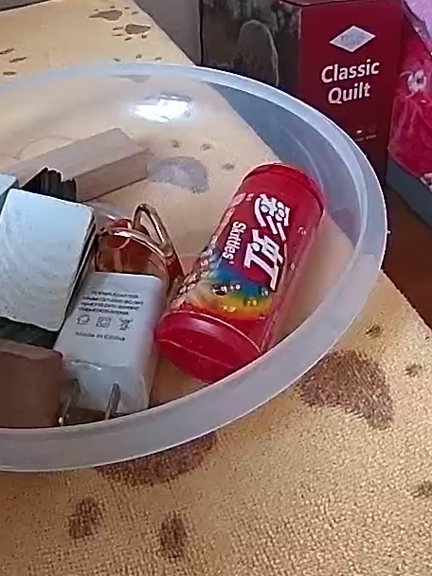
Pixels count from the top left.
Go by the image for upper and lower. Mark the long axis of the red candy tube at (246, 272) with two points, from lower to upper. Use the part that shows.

(193, 377) and (298, 168)

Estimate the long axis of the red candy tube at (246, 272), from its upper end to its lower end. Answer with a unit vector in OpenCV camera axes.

[-0.37, 0.68, -0.63]

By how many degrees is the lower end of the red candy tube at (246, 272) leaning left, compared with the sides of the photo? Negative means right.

27

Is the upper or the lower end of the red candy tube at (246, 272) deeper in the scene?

upper

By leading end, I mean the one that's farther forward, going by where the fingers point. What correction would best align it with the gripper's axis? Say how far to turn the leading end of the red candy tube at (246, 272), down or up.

turn it 29 deg down

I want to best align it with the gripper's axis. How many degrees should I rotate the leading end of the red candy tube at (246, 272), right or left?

turn it 23 deg left

